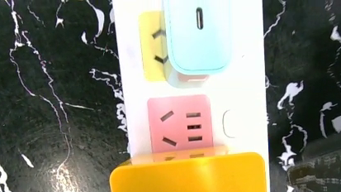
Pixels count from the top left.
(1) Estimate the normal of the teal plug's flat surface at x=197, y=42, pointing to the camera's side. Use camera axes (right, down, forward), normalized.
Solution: [-0.03, -0.04, -1.00]
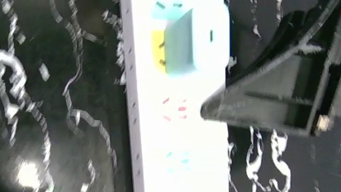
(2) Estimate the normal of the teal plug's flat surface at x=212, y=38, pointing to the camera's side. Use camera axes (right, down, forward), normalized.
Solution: [0.37, -0.14, -0.92]
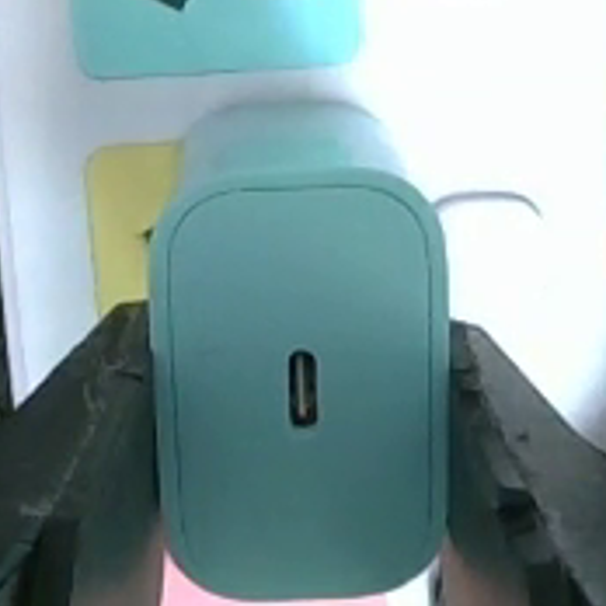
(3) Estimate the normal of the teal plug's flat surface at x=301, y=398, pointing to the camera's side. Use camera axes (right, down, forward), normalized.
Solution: [-0.03, 0.27, -0.96]
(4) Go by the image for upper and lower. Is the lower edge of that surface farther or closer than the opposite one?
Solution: farther
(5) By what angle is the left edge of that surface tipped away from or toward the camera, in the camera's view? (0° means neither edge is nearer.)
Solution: away by 2 degrees
